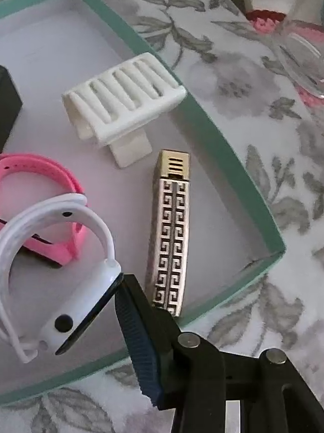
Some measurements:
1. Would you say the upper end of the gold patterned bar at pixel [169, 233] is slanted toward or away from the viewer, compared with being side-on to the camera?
Away
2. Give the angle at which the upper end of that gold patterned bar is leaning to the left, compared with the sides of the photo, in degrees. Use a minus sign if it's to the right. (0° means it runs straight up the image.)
-4
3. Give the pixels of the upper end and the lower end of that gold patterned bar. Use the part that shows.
[172, 149] and [161, 316]
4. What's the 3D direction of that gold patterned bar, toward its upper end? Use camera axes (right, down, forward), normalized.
[0.06, -0.96, 0.28]
